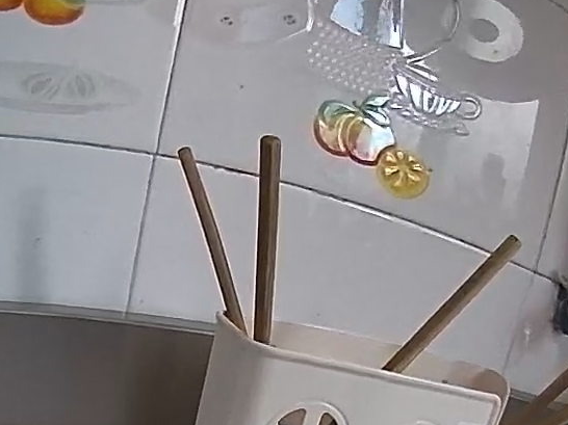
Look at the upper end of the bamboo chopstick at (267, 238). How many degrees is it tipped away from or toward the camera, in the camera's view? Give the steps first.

Ends: upper (271, 135); lower (261, 342)
Axis, lower to upper (right, down, forward): (0.07, -0.90, -0.44)
Result: toward the camera by 29°

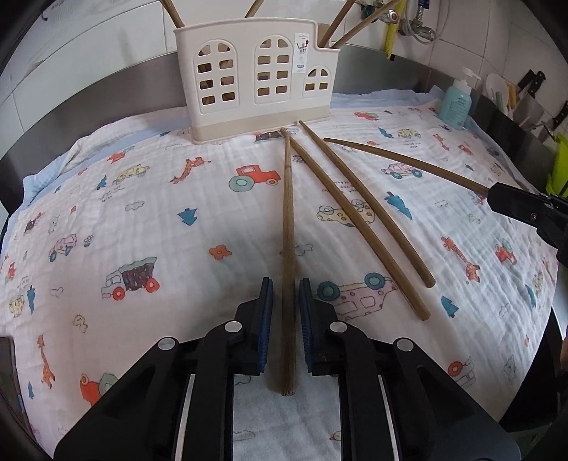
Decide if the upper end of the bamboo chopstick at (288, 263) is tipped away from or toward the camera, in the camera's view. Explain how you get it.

Ends: upper (287, 129); lower (288, 395)
Axis, lower to upper (right, down, forward): (0.01, -0.81, 0.59)
Result: away from the camera

